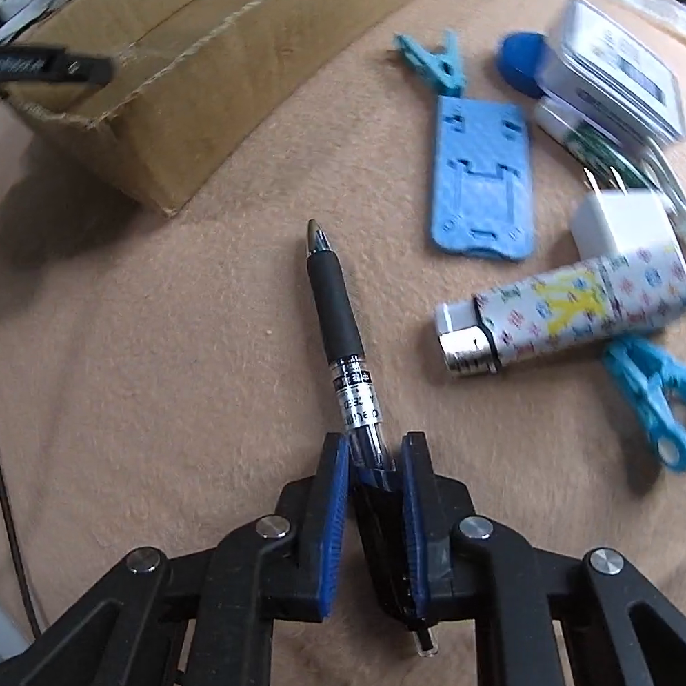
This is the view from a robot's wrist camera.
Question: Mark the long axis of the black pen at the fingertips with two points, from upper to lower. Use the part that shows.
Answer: (313, 219) and (379, 491)

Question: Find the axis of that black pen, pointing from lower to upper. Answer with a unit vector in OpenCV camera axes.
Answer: x=-0.22, y=-0.93, z=0.29

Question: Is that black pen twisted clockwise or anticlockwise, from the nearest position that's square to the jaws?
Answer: anticlockwise

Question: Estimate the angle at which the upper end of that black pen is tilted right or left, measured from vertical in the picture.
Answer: left by 14°

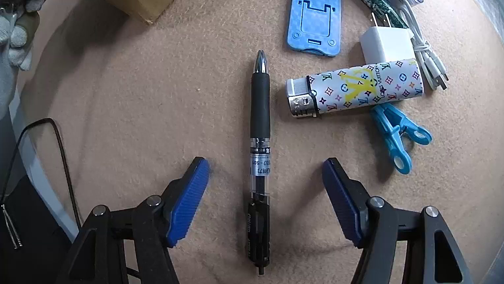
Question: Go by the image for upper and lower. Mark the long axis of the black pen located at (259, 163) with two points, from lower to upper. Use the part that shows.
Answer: (258, 274) and (261, 50)

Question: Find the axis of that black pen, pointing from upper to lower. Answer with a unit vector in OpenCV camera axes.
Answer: x=-0.02, y=1.00, z=0.04

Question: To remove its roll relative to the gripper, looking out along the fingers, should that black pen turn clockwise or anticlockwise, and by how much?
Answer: turn it anticlockwise by 1°

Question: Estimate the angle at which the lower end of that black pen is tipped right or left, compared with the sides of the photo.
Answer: left by 1°

